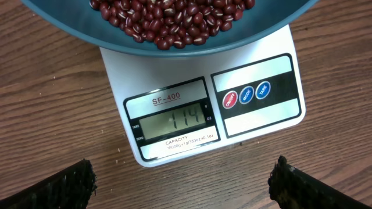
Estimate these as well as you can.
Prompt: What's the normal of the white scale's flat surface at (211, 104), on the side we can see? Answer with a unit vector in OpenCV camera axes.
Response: [0.06, 0.13, -0.99]

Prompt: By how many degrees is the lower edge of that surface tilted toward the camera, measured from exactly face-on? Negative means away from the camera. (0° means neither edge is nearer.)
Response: -8

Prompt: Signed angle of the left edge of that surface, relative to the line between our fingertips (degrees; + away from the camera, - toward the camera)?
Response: -4

